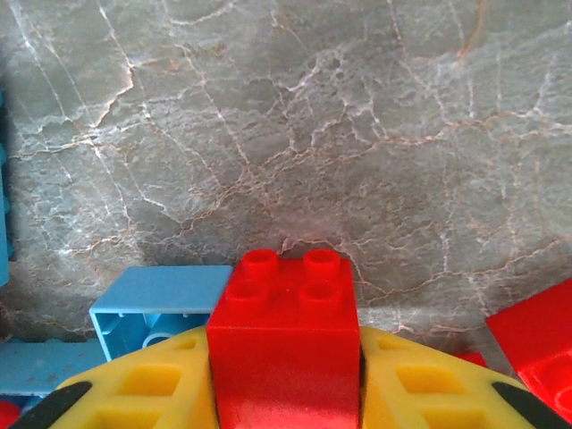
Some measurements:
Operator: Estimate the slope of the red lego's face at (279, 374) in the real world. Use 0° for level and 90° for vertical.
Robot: 6°
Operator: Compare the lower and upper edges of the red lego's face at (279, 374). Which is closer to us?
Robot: Upper
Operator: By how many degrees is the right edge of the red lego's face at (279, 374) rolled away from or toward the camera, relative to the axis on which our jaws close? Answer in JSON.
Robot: {"direction": "toward", "degrees": 4}
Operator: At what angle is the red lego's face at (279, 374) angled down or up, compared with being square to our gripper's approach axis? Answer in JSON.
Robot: {"direction": "up", "degrees": 8}
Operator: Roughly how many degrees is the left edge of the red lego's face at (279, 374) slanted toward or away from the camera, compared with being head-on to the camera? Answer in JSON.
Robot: {"direction": "away", "degrees": 7}
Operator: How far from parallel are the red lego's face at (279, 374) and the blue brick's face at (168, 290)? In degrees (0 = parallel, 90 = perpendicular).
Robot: 82°
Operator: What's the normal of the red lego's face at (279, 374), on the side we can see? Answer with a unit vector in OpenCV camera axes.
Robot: (-0.08, 0.32, -0.94)
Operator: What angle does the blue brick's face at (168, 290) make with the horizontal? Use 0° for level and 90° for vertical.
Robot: 87°
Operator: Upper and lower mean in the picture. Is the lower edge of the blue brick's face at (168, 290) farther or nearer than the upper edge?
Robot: Nearer
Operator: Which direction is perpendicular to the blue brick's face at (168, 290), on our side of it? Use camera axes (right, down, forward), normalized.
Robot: (-0.06, -0.89, -0.45)
